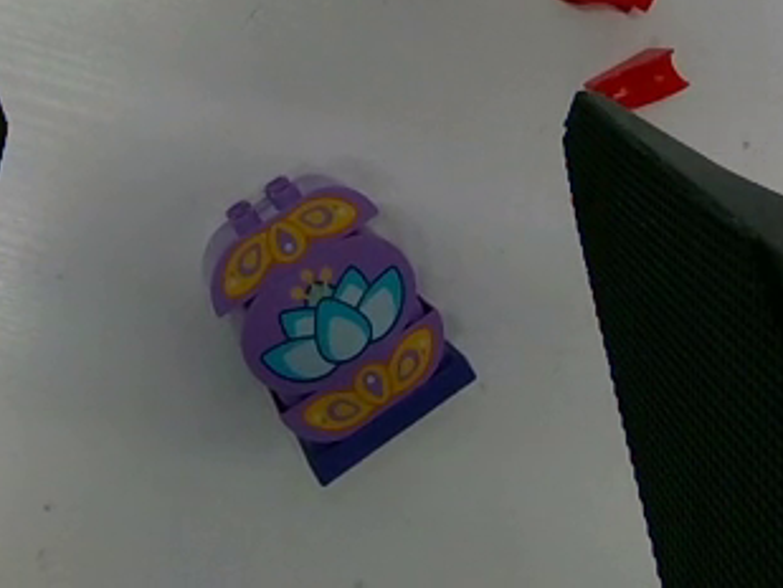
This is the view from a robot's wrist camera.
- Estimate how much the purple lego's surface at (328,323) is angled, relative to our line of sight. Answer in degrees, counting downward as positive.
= 16
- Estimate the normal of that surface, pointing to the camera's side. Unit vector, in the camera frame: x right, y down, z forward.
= [0.25, 0.24, -0.94]
